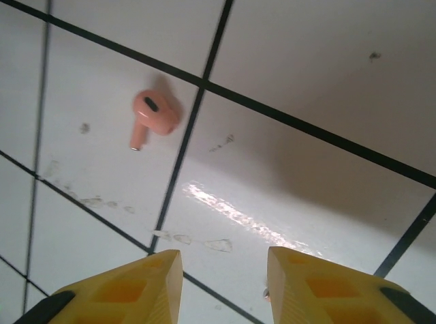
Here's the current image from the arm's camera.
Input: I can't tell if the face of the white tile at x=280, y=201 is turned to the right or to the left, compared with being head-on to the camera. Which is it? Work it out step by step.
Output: Normal (right, down, forward): (-0.39, 0.23, -0.89)
Result: to the left
